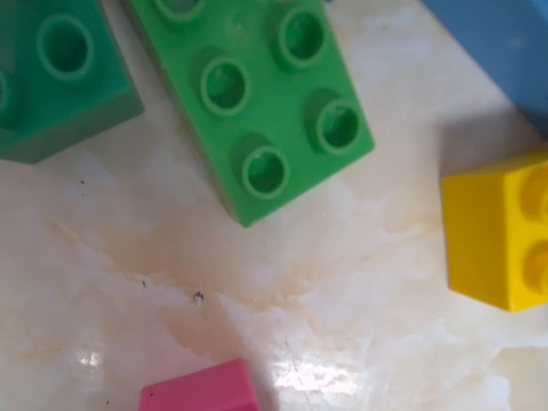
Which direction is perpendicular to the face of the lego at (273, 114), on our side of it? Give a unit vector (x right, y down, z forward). [0.27, 0.05, -0.96]
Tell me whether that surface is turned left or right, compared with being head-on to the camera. right
